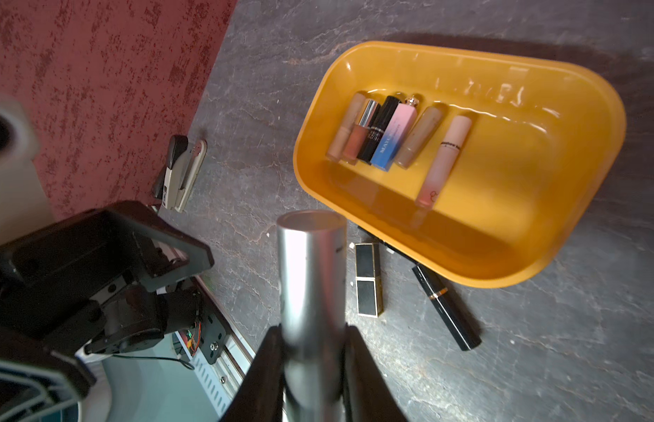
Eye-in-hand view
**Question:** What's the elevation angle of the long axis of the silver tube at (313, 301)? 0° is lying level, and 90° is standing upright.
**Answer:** 16°

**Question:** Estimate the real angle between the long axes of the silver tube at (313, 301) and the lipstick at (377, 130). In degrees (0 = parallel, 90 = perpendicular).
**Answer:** 27°

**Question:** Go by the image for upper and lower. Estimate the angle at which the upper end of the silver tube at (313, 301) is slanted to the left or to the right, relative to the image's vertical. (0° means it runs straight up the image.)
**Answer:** 0°

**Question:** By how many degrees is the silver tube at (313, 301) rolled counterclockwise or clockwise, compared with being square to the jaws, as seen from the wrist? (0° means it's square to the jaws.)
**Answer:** 0°

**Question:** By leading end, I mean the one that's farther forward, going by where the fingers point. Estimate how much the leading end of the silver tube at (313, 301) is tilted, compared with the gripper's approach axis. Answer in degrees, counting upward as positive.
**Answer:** 74

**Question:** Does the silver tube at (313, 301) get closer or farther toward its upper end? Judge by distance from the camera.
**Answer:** Closer

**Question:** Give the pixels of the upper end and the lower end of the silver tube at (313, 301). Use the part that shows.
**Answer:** (313, 210) and (312, 420)

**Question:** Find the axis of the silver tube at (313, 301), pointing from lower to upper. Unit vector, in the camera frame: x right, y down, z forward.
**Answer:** x=0.01, y=-0.98, z=-0.20

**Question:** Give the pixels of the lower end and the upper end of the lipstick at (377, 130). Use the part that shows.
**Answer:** (362, 160) and (394, 96)

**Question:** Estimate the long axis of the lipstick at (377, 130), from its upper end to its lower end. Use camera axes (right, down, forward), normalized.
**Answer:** x=-0.46, y=0.88, z=0.12

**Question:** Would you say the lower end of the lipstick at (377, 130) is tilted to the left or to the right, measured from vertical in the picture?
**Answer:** Left

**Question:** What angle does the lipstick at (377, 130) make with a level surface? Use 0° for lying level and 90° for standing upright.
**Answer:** 1°

